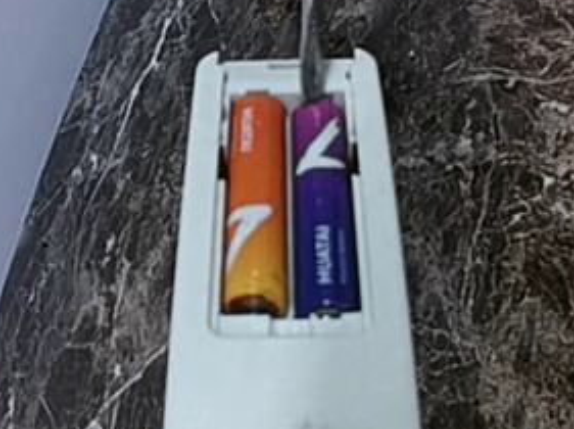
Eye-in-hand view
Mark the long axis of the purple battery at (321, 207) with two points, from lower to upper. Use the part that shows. (327, 316) and (315, 99)
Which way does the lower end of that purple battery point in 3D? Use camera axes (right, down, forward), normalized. x=0.02, y=0.81, z=-0.59
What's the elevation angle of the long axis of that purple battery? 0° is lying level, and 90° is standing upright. 3 degrees
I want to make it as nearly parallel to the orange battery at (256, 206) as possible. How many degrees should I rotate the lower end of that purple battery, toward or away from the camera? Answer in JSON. {"turn": "none", "degrees": 0}
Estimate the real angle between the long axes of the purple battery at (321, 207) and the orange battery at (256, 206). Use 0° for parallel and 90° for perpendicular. 2 degrees
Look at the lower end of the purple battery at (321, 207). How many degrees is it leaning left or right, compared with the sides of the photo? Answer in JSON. {"direction": "right", "degrees": 3}
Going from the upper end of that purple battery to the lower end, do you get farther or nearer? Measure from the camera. Nearer
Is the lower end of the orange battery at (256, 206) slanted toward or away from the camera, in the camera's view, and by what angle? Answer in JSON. {"direction": "toward", "degrees": 38}
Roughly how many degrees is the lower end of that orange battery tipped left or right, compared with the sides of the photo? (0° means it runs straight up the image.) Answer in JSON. {"direction": "right", "degrees": 1}
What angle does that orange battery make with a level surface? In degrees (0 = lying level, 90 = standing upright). 2 degrees
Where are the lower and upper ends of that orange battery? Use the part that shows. (258, 315) and (254, 96)
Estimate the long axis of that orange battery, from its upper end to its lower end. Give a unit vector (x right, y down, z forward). x=0.04, y=0.80, z=-0.59
